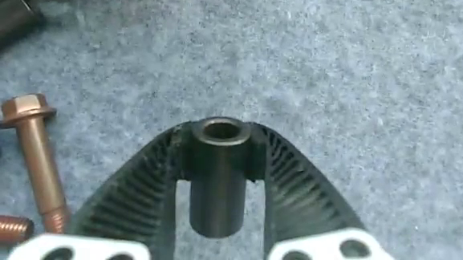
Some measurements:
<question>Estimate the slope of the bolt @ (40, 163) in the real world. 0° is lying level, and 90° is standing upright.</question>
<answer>7°</answer>
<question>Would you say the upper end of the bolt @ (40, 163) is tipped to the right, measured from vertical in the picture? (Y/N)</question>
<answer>N</answer>
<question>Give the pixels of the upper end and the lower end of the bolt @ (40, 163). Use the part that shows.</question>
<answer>(21, 95) and (60, 233)</answer>
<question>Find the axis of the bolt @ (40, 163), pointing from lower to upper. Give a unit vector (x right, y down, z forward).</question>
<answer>(-0.32, -0.94, -0.08)</answer>
